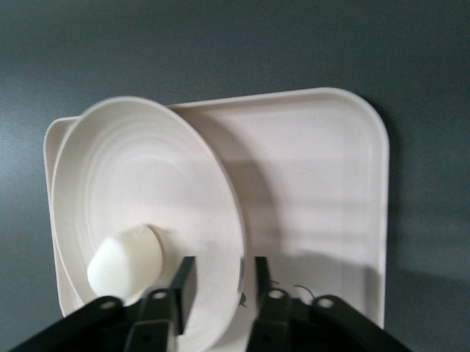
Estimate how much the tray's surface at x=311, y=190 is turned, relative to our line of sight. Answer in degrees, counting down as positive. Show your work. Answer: Normal (right, down, forward): x=-0.47, y=0.14, z=-0.87
Result: 11
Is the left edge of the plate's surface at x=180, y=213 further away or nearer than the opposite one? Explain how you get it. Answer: Normal (right, down, forward): x=-0.45, y=0.11, z=-0.89
Result: further away
